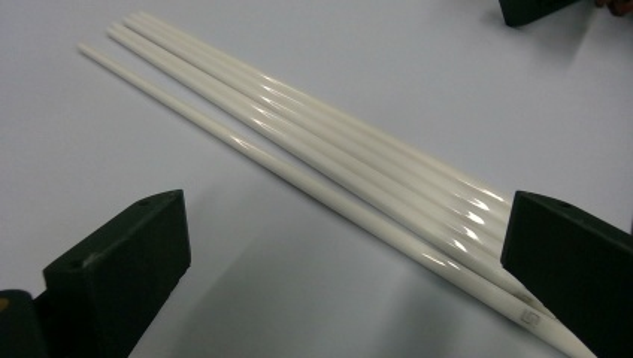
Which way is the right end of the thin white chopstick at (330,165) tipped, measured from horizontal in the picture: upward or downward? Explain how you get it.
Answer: Ends: right (552,310); left (113,24)
Result: downward
